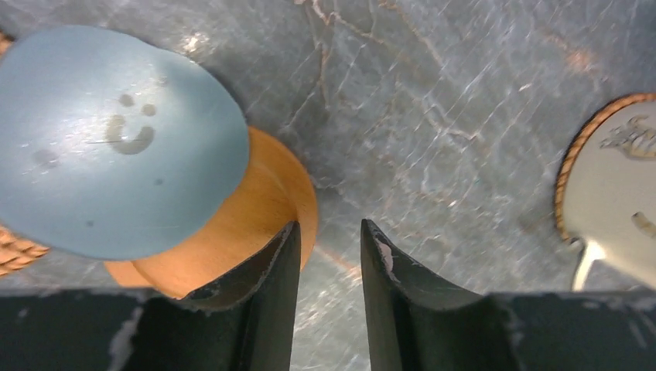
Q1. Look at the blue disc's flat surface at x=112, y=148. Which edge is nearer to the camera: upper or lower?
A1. upper

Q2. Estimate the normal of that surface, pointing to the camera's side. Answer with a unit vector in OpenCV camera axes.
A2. x=0.30, y=0.25, z=-0.92

